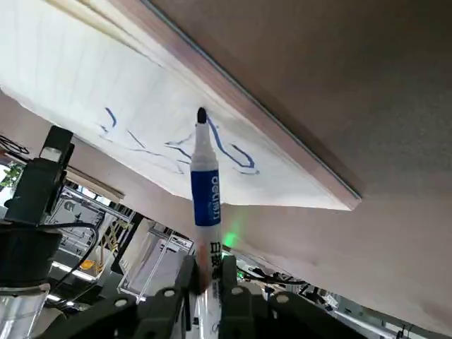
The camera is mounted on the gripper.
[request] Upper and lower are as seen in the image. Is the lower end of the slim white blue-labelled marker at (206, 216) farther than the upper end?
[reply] yes
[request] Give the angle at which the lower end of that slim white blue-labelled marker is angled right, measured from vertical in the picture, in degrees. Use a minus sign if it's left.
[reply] 3
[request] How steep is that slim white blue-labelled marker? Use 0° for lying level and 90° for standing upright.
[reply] 50°
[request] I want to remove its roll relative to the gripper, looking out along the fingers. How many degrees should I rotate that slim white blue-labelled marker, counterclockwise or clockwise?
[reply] turn it clockwise by 1°
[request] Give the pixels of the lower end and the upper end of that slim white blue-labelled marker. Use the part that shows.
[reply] (212, 338) and (201, 107)
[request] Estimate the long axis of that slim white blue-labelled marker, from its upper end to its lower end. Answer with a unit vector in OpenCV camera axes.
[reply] x=0.03, y=0.98, z=0.17
